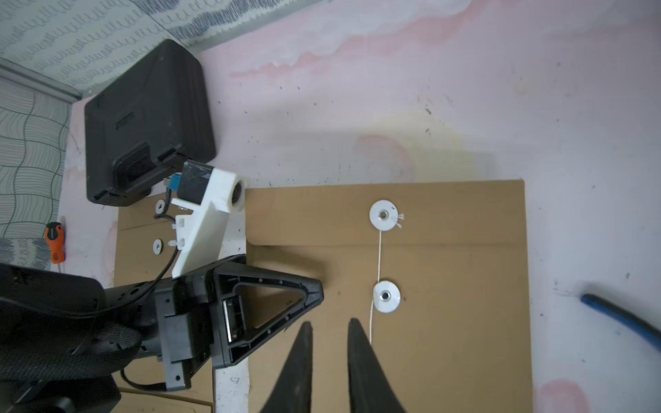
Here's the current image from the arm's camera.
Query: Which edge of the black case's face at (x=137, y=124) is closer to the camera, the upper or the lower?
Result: lower
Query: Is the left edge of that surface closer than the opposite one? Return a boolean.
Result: false
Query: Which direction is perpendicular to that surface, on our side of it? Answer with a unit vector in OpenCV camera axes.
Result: (-0.33, -0.11, -0.94)
